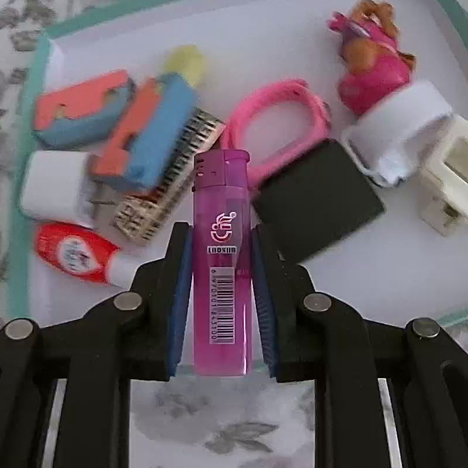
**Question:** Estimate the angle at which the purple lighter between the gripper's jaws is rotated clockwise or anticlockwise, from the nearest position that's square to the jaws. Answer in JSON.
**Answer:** {"direction": "anticlockwise", "degrees": 3}

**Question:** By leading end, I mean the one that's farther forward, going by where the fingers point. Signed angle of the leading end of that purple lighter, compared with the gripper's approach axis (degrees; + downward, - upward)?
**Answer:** -55

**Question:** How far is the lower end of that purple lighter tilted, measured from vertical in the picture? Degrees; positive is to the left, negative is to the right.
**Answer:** -3

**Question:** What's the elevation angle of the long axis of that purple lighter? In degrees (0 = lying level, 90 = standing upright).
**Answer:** 4°

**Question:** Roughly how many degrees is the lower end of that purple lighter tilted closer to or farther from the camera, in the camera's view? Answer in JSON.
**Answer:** {"direction": "closer", "degrees": 2}

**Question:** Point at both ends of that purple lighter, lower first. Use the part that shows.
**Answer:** <227, 376> and <217, 141>

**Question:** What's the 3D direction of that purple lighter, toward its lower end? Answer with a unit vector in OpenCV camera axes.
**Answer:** (0.05, 0.99, -0.09)

